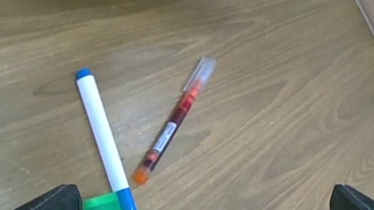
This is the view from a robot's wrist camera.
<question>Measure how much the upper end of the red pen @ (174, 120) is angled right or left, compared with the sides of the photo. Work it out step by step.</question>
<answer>Ends: upper (211, 58); lower (137, 183)
Result: right by 30 degrees</answer>
